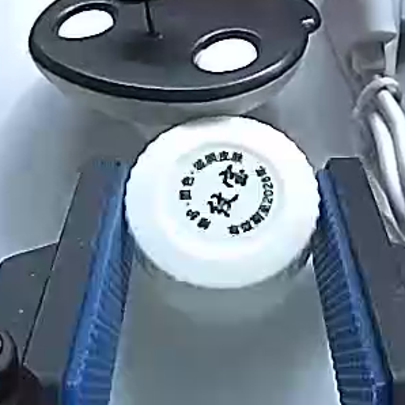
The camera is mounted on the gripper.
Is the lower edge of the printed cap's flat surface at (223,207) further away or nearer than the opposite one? Nearer.
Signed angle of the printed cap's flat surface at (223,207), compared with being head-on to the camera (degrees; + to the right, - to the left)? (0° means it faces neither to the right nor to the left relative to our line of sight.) -2
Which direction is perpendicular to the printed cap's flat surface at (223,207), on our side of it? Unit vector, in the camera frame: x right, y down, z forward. x=-0.06, y=-0.31, z=-0.95
